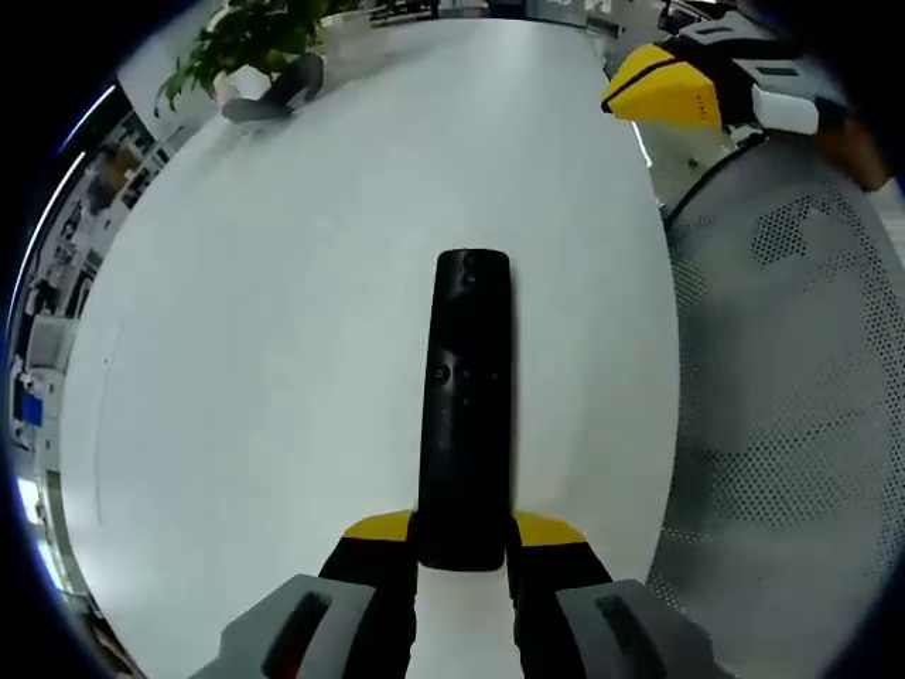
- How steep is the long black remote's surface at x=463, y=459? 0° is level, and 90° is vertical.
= 2 deg.
